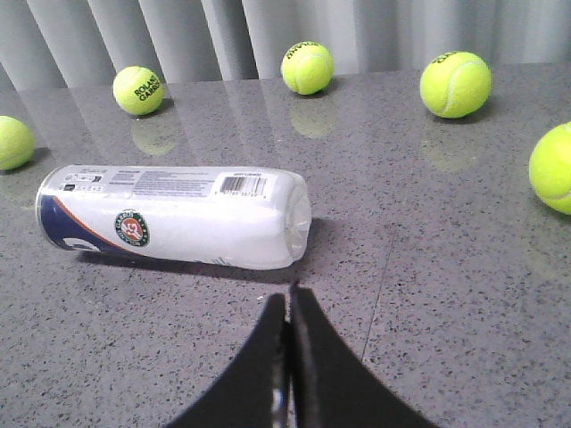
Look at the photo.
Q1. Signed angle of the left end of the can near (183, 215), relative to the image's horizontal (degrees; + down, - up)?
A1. -5

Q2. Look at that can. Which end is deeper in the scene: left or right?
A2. Left.

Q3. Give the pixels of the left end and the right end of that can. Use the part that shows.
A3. (35, 202) and (310, 225)

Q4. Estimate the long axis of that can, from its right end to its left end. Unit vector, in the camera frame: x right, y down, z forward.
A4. x=-0.93, y=-0.07, z=0.36

